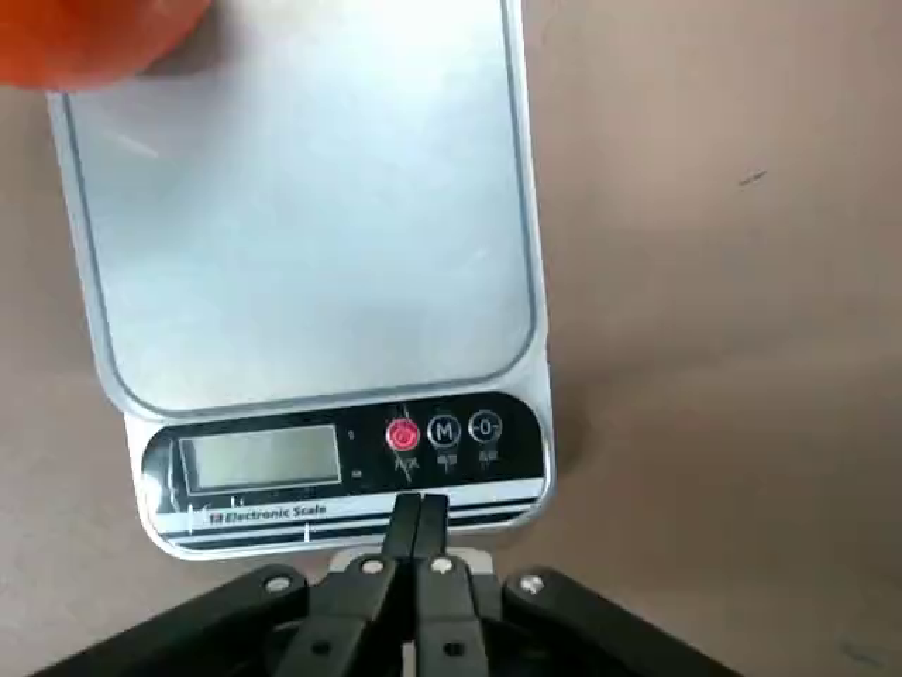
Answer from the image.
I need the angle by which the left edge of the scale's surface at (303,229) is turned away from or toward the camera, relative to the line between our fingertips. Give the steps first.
Normal (right, down, forward): (0.04, 0.07, -1.00)
Line between the fingertips: (1.00, 0.00, -0.02)
Result: Toward the camera by 3°.
